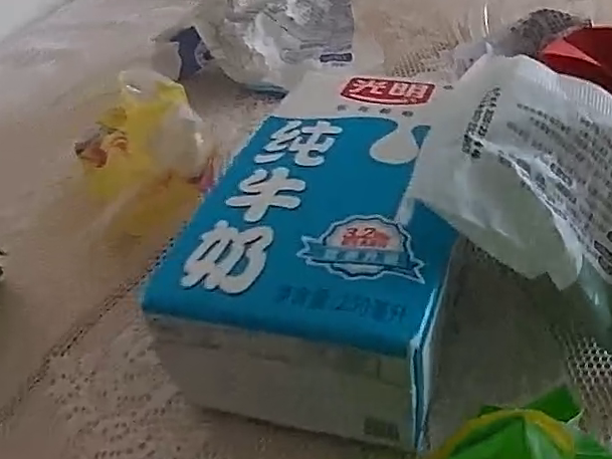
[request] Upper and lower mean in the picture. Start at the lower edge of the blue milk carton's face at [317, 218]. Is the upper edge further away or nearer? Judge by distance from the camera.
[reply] further away
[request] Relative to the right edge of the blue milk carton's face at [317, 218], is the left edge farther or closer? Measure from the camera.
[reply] farther
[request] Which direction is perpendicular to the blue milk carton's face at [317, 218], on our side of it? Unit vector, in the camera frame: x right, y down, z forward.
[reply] [-0.13, -0.74, -0.66]
